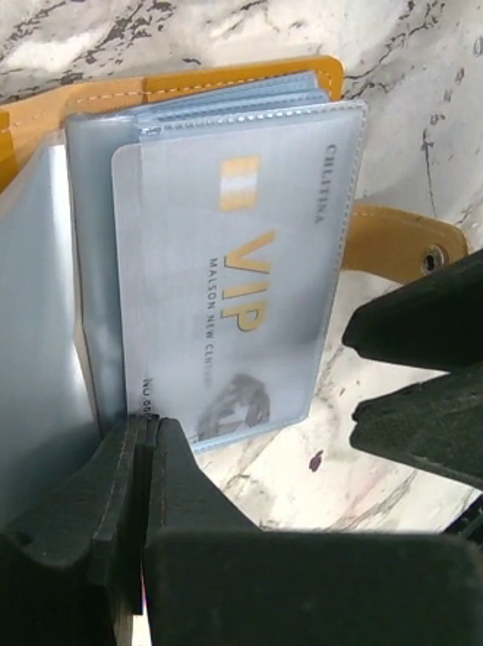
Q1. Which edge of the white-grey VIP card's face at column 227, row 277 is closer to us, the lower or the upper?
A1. the upper edge

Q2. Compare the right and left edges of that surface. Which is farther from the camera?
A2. the right edge

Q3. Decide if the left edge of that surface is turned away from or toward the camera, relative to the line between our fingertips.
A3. toward the camera

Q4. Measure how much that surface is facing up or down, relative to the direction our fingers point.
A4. up by 12 degrees

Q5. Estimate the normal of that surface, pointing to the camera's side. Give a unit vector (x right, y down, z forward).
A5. [0.44, 0.52, -0.73]

